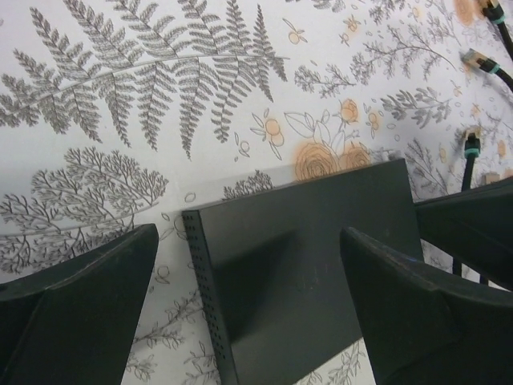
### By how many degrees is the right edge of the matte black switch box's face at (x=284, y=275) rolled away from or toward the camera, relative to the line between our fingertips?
30 deg away

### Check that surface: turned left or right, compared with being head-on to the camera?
right

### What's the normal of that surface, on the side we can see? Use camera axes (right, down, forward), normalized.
(0.52, -0.08, -0.85)

